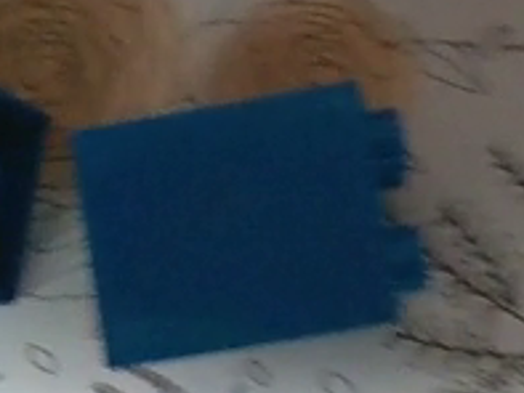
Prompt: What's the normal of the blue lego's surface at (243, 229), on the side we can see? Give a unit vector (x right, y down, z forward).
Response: x=-0.11, y=-0.10, z=-0.99

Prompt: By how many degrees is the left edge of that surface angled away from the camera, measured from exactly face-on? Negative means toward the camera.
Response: 7

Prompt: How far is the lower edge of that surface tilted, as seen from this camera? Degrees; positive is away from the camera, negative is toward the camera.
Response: -4

